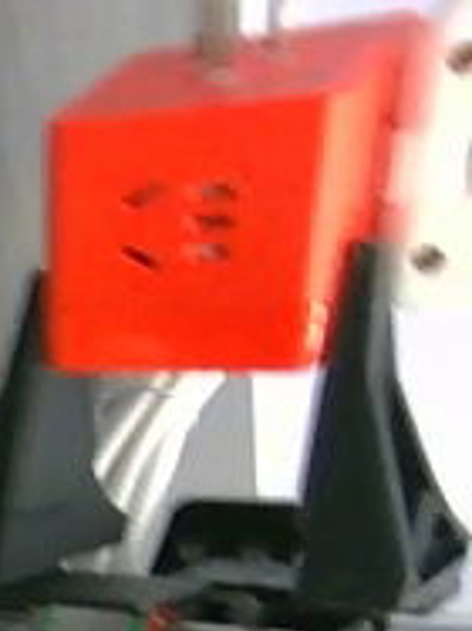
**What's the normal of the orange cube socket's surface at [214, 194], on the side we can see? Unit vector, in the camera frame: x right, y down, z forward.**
(-0.24, 0.25, -0.94)

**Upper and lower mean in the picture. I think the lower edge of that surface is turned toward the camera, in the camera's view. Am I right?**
No.

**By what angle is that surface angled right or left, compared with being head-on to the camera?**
Left by 15°.

